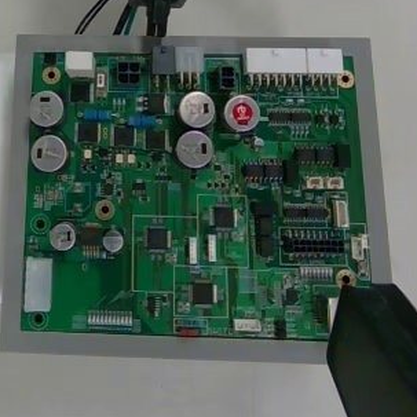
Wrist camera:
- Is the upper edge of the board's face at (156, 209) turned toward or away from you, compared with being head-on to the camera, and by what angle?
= Toward by 6 degrees.
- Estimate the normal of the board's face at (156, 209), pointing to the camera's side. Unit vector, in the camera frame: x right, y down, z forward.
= [0.14, 0.09, -0.99]
